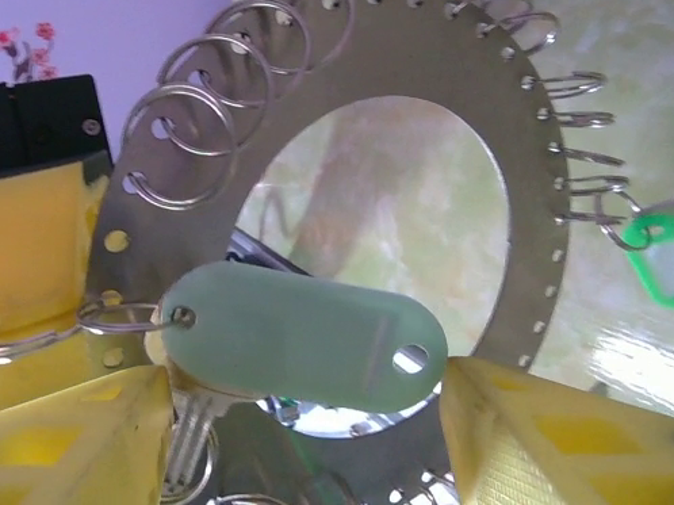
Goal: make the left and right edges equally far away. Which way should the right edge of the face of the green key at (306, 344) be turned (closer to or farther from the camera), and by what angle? turn it 4° closer to the camera
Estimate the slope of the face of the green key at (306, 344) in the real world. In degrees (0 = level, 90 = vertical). 65°
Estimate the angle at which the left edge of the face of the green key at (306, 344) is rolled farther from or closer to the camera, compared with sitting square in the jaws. 4° closer
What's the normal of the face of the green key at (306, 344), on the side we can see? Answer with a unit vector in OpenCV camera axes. (0.12, 0.07, -0.99)
